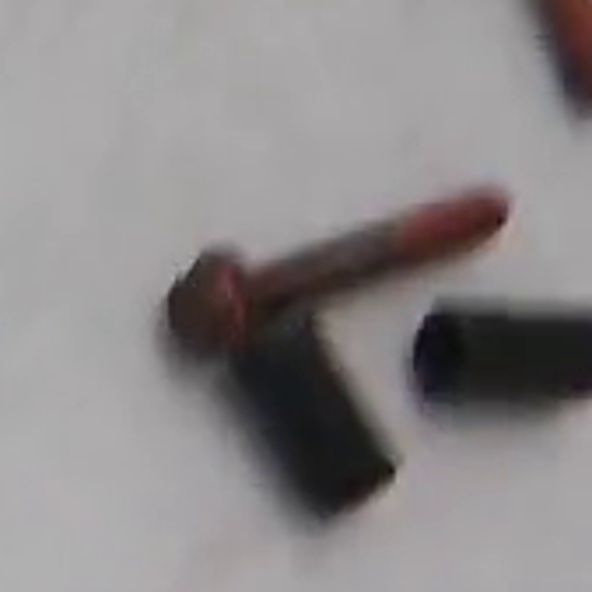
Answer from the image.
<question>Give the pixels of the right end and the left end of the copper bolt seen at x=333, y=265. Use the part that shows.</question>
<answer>x=509, y=204 and x=169, y=323</answer>
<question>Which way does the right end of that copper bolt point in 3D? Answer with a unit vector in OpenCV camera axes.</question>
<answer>(0.82, -0.28, 0.50)</answer>
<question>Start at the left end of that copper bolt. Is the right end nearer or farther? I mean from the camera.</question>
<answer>Farther</answer>
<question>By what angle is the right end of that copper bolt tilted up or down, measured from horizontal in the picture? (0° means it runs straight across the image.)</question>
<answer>19° up</answer>
